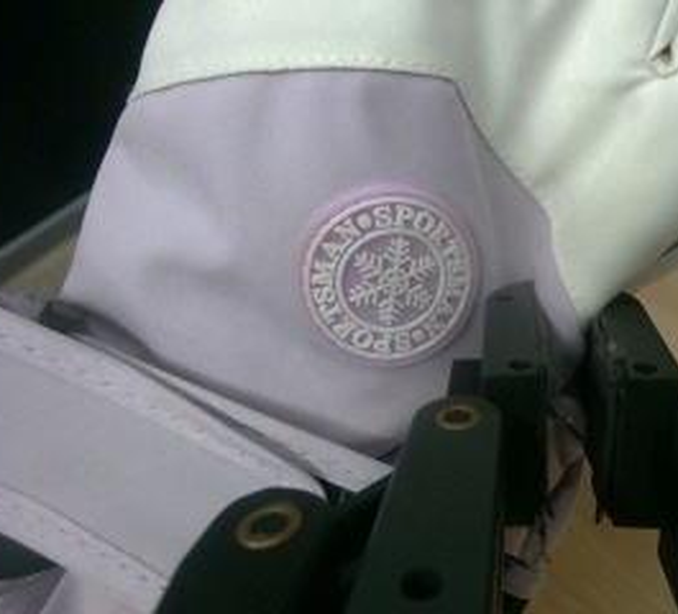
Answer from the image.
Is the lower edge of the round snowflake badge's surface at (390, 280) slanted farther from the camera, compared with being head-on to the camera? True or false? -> True
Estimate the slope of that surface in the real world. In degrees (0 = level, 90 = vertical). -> 49 deg
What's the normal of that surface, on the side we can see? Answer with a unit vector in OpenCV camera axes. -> (-0.15, 0.23, -0.96)
